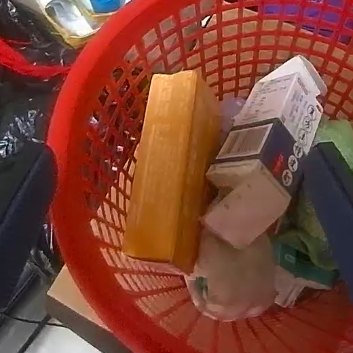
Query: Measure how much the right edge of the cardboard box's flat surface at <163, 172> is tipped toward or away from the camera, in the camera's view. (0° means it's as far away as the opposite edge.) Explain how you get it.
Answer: Normal (right, down, forward): [-0.07, -0.32, -0.94]
Result: 6 degrees toward the camera
